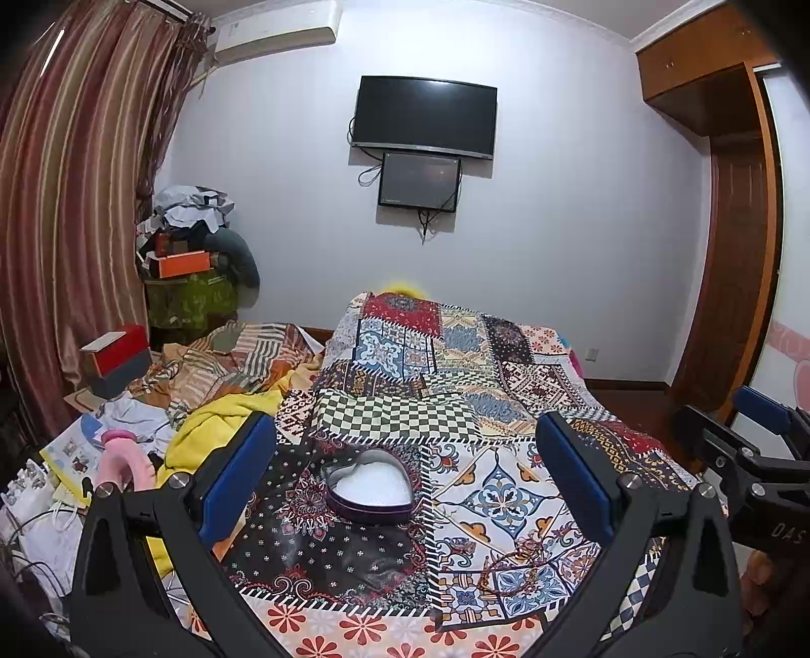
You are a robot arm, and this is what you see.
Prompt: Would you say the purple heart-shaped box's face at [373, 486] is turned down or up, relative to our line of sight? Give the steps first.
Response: Normal (right, down, forward): (0.09, -0.96, -0.25)
Result: up

